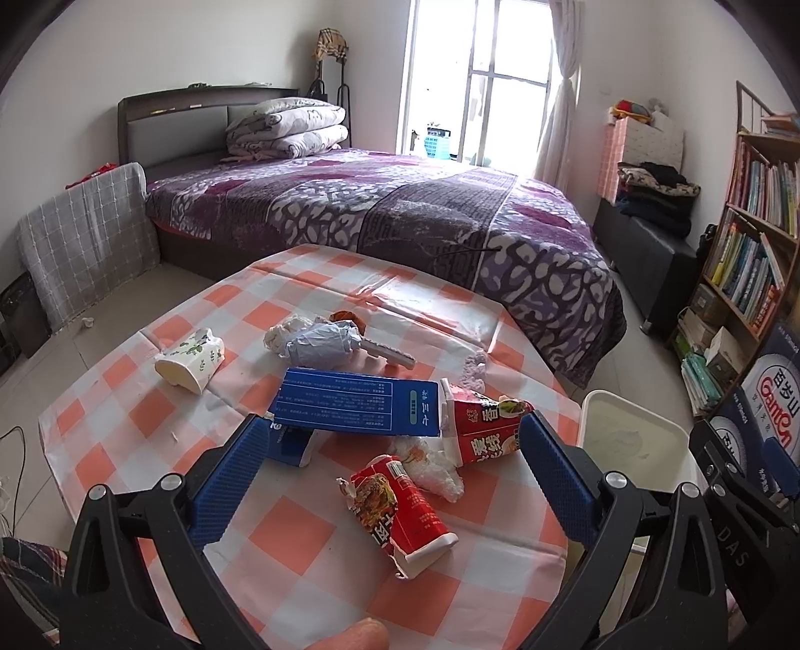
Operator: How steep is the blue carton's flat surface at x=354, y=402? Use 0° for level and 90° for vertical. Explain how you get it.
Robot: Normal (right, down, forward): [0.21, -0.52, -0.83]
Up: [0.09, -0.79, -0.60]
Result: 21°.
